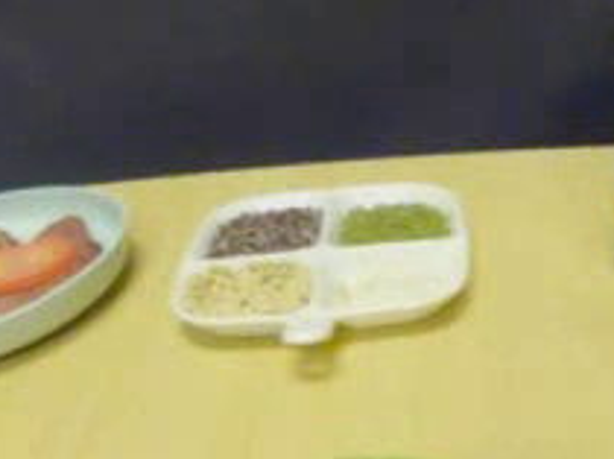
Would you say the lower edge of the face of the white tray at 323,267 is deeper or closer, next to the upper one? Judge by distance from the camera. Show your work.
Normal (right, down, forward): [-0.13, -0.88, -0.46]
Result: Closer
